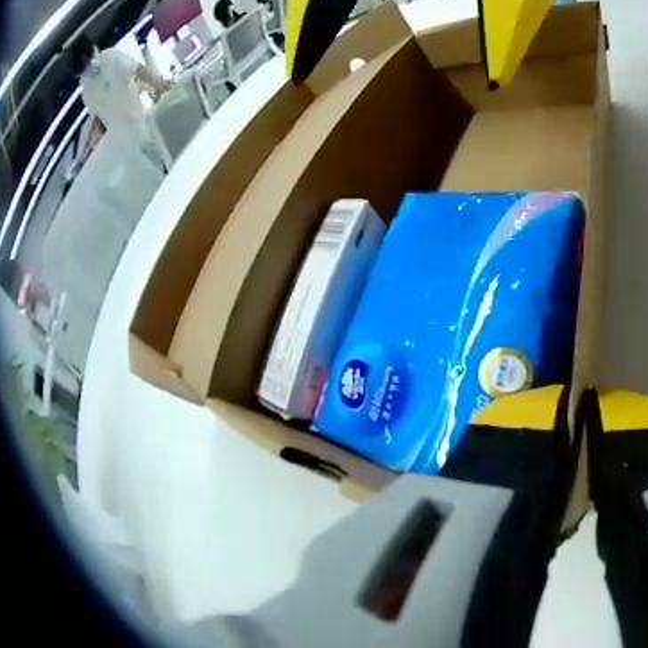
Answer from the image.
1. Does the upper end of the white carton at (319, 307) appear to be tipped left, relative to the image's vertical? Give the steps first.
Ends: upper (367, 202); lower (283, 416)
Result: No.
